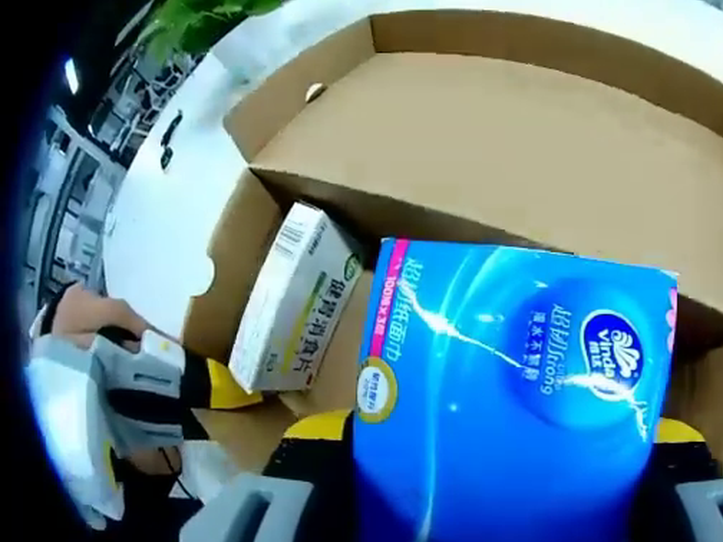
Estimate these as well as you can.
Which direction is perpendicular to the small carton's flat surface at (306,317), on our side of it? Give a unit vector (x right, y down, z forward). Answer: x=0.73, y=0.35, z=-0.59
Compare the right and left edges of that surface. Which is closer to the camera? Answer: Left.
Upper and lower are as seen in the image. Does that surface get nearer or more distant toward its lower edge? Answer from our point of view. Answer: More distant.
